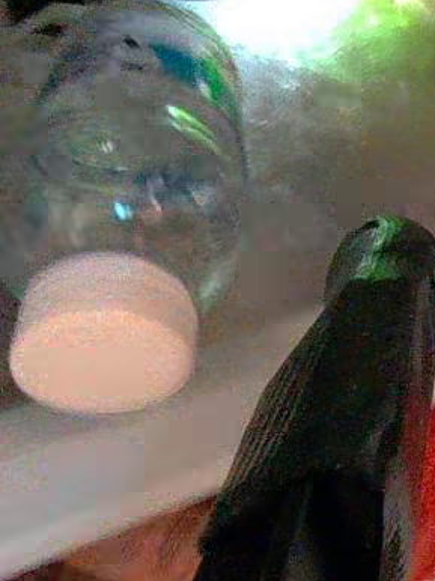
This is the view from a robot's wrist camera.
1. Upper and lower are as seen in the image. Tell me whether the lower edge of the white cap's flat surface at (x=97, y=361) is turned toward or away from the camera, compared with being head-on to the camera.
Away
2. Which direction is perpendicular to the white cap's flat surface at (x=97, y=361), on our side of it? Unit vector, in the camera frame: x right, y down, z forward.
[-0.06, 0.54, -0.84]
